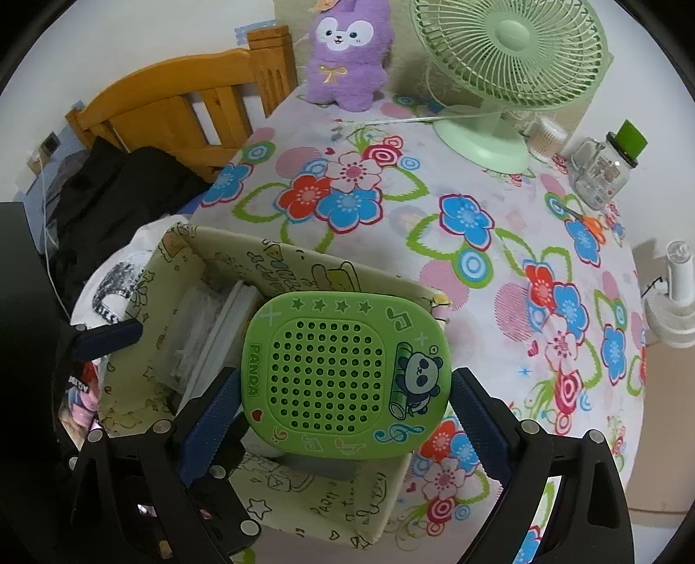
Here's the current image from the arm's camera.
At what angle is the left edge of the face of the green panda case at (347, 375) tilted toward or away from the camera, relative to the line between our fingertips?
1 degree away
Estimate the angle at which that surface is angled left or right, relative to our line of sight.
0 degrees
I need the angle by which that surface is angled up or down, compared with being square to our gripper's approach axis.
26 degrees up
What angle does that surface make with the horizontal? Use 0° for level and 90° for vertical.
9 degrees
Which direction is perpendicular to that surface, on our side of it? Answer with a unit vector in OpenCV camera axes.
x=0.00, y=-0.26, z=-0.97
